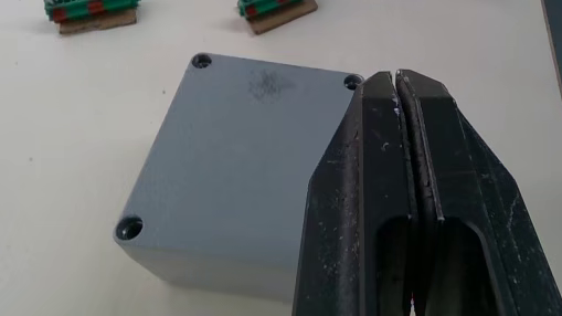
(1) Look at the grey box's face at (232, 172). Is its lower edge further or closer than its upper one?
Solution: closer
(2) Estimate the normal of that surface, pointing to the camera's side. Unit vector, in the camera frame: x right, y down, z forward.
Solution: (-0.06, -0.44, -0.90)
